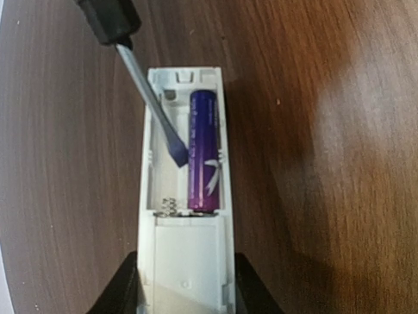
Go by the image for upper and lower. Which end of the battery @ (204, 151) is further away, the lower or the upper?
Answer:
The upper end
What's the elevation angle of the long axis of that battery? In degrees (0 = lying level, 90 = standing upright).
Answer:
18°
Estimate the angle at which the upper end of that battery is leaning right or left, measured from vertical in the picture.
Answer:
1° right
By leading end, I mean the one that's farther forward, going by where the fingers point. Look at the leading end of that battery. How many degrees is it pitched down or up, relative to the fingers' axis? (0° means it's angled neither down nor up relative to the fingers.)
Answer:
38° up
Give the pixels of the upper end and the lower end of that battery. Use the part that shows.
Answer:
(204, 90) and (203, 212)
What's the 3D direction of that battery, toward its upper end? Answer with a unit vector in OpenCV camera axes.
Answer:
(0.00, -0.94, 0.34)
